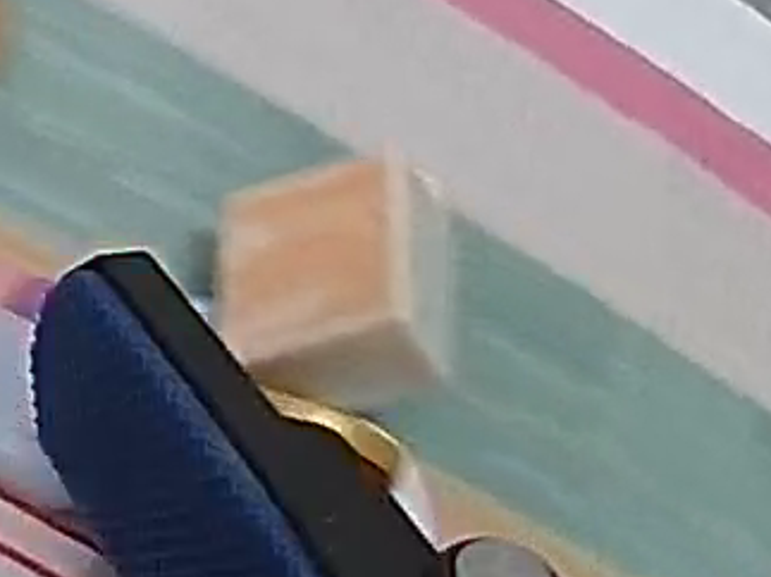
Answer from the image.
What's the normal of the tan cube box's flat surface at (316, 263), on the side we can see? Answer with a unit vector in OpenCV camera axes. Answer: x=-0.33, y=-0.45, z=-0.83
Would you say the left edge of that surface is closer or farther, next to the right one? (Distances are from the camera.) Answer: farther
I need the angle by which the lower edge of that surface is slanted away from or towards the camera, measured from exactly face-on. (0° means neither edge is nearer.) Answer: 30 degrees towards the camera
